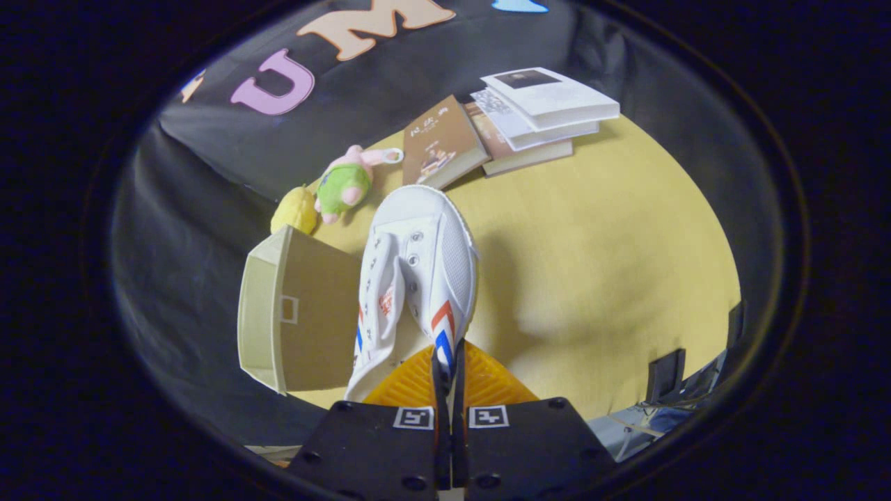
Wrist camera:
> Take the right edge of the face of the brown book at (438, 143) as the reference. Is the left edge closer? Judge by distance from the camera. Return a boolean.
False
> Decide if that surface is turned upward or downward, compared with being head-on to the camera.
Upward.
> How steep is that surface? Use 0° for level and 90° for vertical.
17 degrees.
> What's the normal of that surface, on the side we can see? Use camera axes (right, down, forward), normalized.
[-0.67, -0.25, -0.70]
